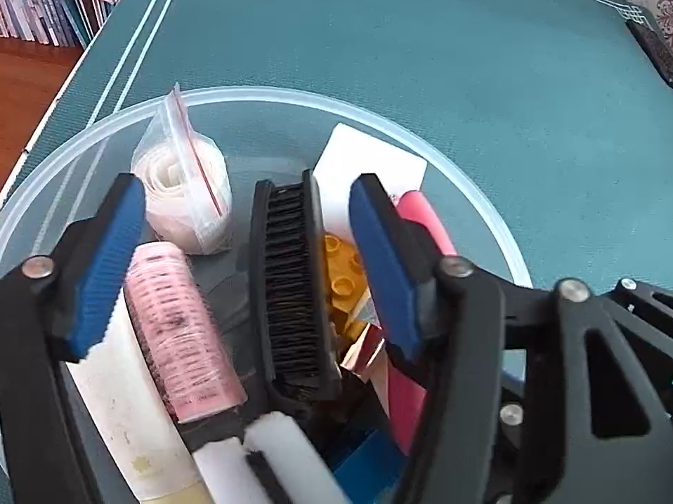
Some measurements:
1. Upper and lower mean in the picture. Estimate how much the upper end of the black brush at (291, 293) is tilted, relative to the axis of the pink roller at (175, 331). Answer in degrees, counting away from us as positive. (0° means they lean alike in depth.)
0
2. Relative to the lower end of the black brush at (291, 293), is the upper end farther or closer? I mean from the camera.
farther
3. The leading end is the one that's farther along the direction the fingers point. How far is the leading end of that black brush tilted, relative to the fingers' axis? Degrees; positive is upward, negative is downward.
29
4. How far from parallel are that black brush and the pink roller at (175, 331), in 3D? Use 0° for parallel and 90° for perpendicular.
22 degrees
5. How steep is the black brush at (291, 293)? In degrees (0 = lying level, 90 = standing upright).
3 degrees
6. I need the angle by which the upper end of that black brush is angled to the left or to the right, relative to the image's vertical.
3 degrees to the left
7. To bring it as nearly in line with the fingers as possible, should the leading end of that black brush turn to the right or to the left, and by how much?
0 degrees
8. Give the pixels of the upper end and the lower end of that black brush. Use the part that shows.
(285, 173) and (296, 411)
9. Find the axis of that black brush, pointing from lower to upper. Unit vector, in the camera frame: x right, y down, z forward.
x=-0.11, y=-0.93, z=0.36
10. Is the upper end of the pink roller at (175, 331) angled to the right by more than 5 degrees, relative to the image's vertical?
no
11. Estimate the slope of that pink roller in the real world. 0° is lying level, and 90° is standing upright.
3 degrees
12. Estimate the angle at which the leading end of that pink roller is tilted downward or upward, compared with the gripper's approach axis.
25 degrees upward
